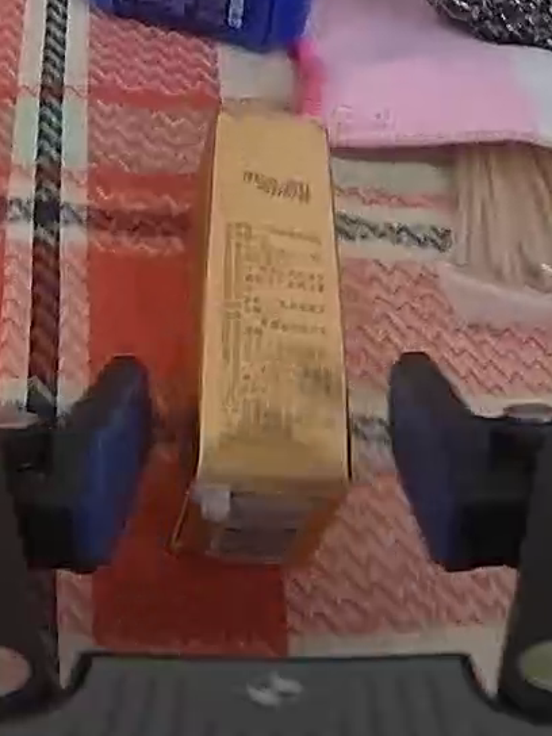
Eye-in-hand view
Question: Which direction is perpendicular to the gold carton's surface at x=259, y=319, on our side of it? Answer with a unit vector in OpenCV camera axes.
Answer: [0.11, -0.55, -0.83]

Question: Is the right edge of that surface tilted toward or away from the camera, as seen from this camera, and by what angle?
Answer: 7 degrees away

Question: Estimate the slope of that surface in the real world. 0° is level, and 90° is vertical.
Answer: 7 degrees

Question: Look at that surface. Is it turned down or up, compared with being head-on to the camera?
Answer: up

